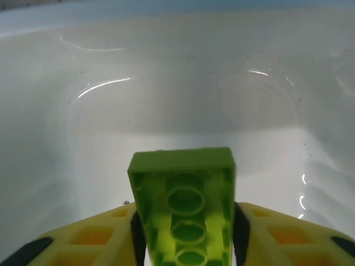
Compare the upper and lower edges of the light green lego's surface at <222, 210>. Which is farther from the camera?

lower

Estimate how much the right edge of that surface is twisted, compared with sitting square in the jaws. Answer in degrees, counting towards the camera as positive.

0

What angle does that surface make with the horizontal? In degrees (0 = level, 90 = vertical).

11 degrees

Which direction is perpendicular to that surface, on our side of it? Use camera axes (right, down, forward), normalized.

[-0.04, 0.43, -0.90]

